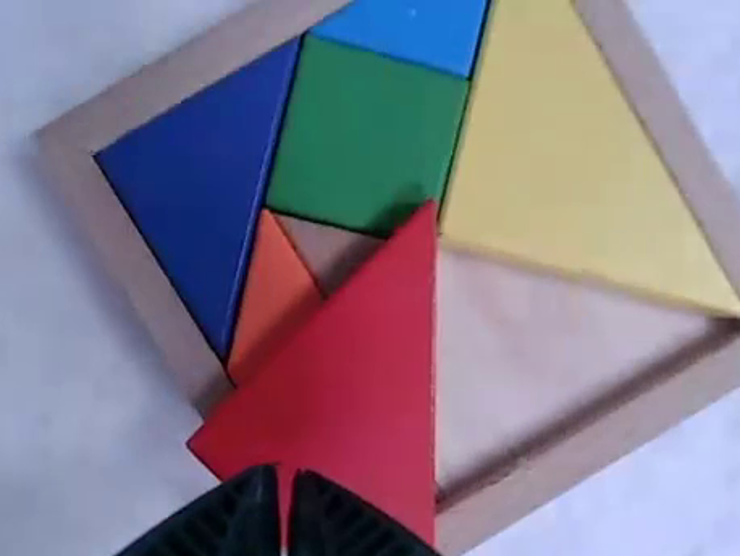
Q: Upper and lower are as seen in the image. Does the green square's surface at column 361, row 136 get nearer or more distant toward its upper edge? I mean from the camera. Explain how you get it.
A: Normal (right, down, forward): (0.16, -0.12, -0.98)
Result: More distant
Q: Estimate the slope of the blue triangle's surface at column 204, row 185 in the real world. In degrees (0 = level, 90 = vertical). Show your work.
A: Normal (right, down, forward): (0.13, -0.14, -0.98)
Up: (0.18, -0.13, -0.98)
Result: 3 degrees
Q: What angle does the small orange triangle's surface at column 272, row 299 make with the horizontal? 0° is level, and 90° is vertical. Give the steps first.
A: Normal (right, down, forward): (0.15, -0.11, -0.98)
Up: (0.18, -0.13, -0.98)
Result: 2 degrees
